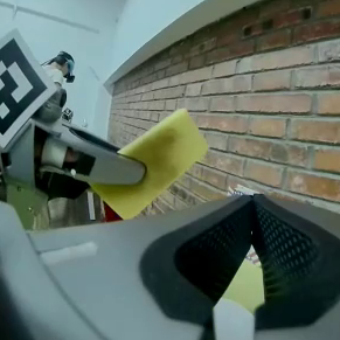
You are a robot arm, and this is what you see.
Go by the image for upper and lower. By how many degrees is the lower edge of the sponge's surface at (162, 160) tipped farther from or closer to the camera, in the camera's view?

Farther by 5 degrees.

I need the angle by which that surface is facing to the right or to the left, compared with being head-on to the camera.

Right by 11 degrees.

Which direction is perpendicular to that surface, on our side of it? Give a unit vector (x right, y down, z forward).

(0.24, 0.12, -0.96)

